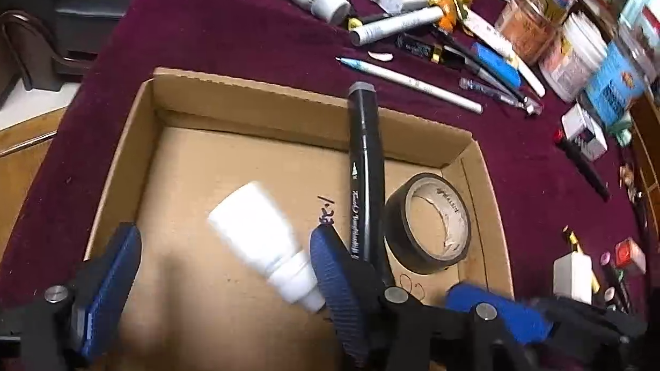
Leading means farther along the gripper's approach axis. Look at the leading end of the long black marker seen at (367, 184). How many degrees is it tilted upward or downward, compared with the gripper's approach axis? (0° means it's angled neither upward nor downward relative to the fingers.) Up by 57 degrees.
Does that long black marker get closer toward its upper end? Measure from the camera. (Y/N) N
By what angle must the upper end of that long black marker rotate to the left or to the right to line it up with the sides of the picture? Turn it right by 3 degrees.
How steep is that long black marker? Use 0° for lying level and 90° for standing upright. 16 degrees.
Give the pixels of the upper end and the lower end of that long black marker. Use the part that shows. (358, 81) and (367, 286)
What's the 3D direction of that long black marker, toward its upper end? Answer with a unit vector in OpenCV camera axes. (-0.03, -0.98, 0.18)
